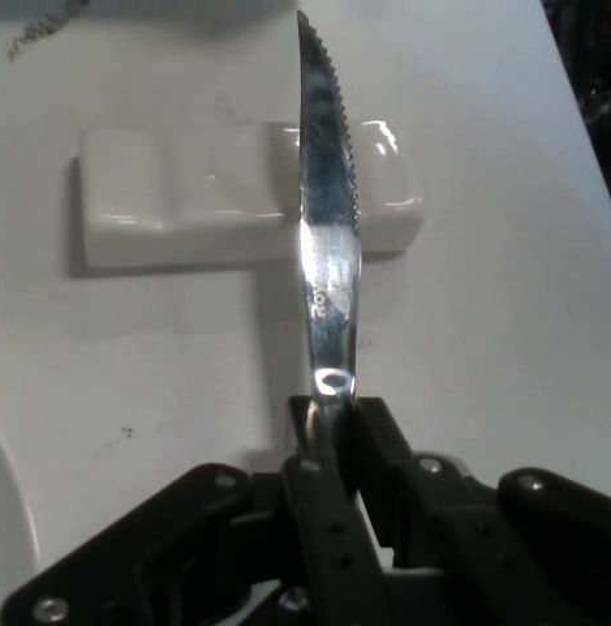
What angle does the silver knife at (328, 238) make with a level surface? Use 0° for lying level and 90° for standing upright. 6°
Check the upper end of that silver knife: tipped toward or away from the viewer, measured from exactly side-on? away
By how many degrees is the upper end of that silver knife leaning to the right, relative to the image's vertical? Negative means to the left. -3
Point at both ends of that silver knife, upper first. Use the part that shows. (318, 10) and (339, 454)
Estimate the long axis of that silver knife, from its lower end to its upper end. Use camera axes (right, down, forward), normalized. [-0.04, -0.95, 0.30]
